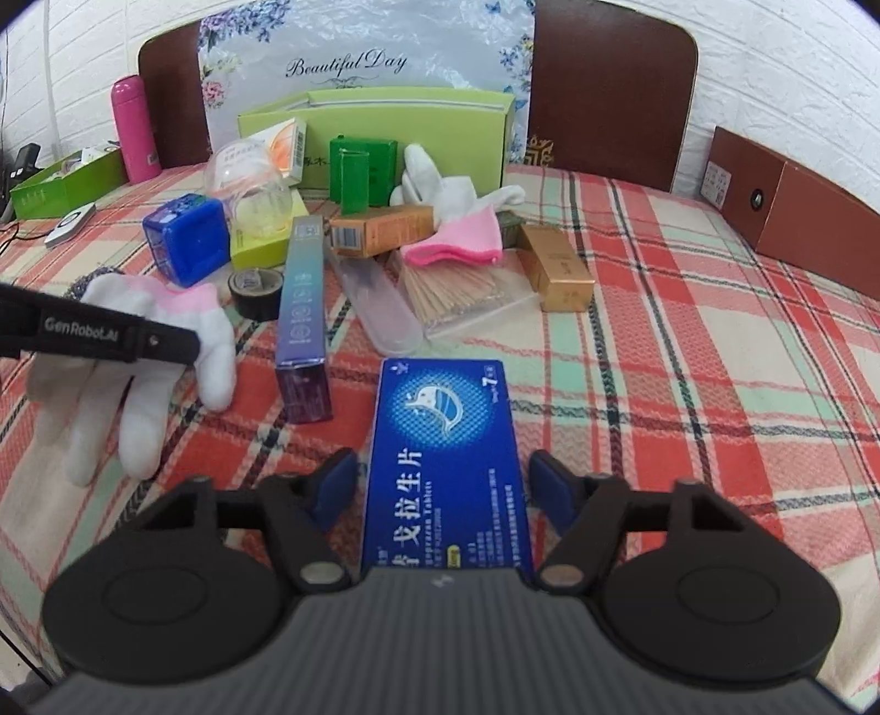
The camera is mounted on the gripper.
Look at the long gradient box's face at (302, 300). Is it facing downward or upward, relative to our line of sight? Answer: up
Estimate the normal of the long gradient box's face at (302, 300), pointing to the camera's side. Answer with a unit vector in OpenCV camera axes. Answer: x=0.07, y=-0.72, z=-0.69
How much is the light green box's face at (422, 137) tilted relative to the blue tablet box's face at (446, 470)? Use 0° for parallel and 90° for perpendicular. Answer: 87°
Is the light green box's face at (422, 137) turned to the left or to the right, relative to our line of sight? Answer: left
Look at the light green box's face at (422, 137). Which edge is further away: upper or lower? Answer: lower
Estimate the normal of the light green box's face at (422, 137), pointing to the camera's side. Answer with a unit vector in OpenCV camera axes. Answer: x=-0.21, y=0.70, z=-0.69
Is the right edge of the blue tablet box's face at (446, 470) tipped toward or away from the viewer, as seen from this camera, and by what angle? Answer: 3° away
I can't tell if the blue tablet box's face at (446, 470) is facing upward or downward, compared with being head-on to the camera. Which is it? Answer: up
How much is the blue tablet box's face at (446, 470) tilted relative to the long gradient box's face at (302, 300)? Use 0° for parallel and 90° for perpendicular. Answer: 3°
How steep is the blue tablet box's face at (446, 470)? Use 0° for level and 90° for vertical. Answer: 2°
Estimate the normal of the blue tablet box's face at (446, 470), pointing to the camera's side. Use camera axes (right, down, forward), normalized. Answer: x=0.03, y=-0.74, z=-0.68
